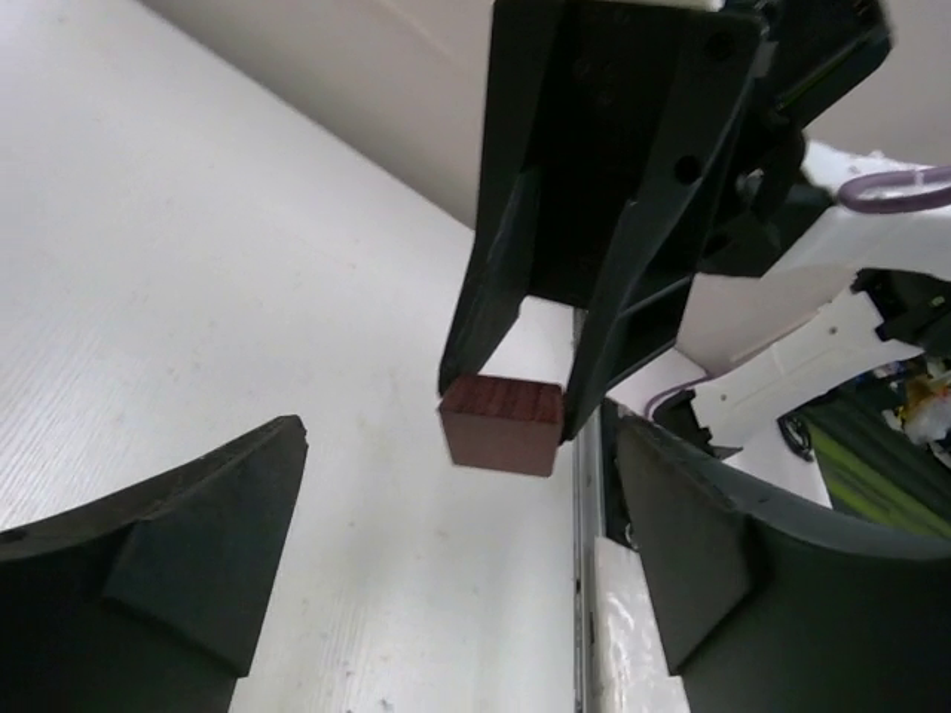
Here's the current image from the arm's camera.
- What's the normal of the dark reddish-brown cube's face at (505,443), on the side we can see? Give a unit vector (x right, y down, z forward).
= x=-0.12, y=0.82, z=-0.55
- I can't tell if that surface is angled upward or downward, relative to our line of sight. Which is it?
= Down
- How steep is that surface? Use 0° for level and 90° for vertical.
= 83°
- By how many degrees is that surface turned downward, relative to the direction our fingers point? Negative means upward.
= 6
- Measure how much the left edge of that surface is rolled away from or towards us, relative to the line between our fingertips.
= 7° away
